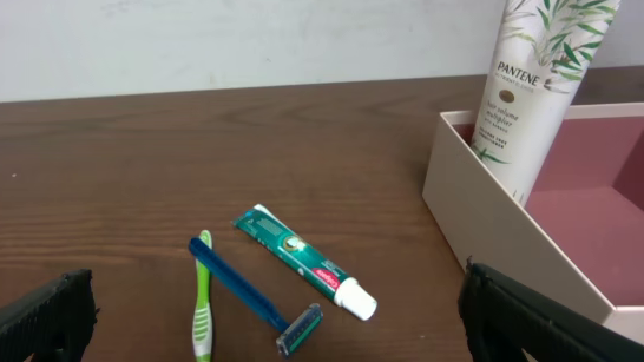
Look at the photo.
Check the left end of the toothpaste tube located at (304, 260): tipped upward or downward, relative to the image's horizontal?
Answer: up
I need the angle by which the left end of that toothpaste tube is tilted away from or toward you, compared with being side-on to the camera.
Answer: 31° away
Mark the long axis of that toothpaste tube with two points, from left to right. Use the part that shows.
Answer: (242, 211) and (372, 313)
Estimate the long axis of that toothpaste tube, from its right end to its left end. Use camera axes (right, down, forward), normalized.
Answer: x=-0.72, y=-0.41, z=0.55
